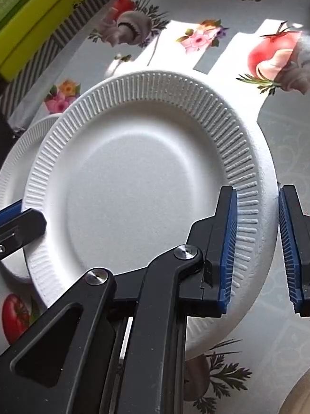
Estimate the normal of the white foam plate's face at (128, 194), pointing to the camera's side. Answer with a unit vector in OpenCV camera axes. [-0.52, -0.18, -0.83]
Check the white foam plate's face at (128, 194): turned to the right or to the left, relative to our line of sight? Left.
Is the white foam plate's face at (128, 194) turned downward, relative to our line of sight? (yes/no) No.
